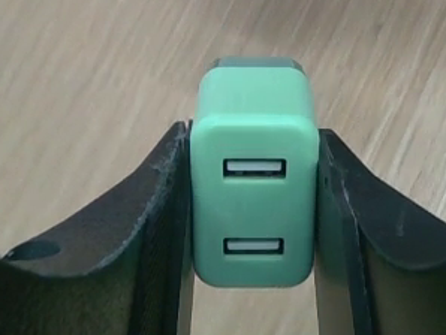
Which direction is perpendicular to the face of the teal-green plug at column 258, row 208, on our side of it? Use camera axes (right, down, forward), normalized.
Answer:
[-0.02, 0.40, -0.91]
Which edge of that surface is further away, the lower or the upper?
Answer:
lower
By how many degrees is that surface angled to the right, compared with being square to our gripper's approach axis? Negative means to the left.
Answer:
2
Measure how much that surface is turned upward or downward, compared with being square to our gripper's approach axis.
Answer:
up by 36 degrees
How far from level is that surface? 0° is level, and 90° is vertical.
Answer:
41 degrees
